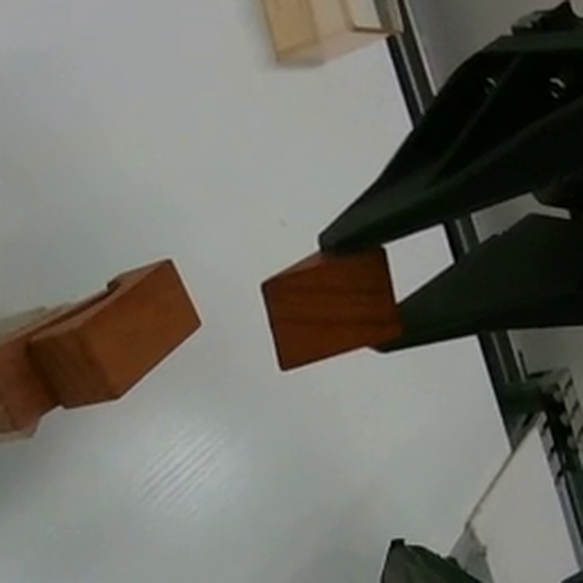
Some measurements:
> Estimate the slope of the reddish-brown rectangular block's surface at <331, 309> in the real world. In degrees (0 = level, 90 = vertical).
39 degrees
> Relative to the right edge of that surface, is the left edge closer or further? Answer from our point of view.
closer
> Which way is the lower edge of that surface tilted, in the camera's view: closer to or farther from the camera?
farther
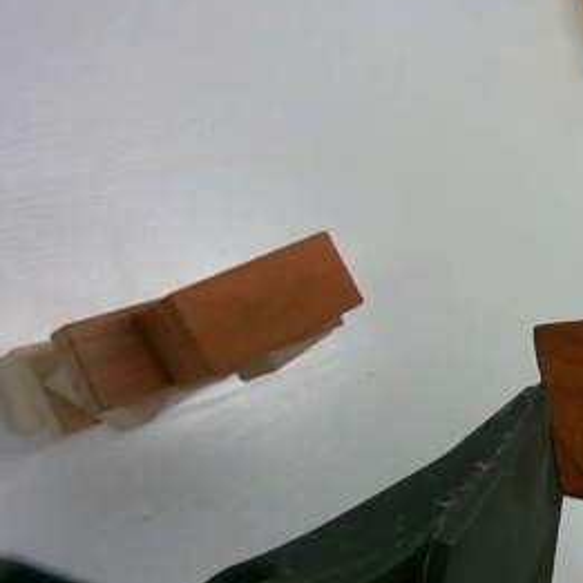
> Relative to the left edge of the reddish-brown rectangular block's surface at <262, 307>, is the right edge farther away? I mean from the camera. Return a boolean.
true
